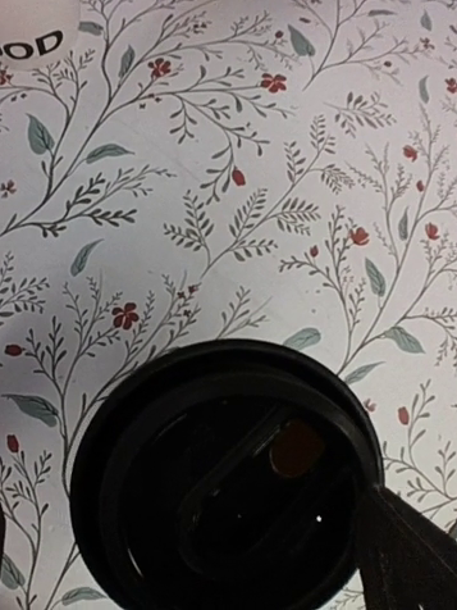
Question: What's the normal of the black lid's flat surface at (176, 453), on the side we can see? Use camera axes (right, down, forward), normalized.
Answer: [0.15, -0.13, -0.98]

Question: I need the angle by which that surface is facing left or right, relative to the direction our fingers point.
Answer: right by 3 degrees

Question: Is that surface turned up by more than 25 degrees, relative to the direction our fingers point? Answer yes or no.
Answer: yes

